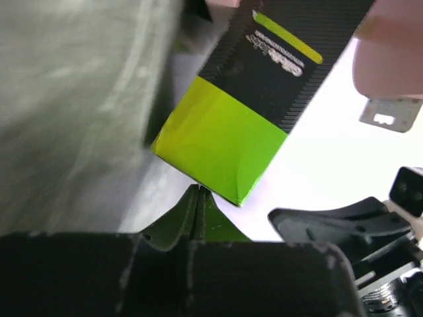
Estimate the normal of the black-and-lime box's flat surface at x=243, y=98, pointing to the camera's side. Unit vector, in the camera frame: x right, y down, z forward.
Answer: (-0.01, 0.06, -1.00)
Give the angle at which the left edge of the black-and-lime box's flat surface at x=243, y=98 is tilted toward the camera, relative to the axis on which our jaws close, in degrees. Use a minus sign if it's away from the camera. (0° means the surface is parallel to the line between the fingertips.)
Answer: 0
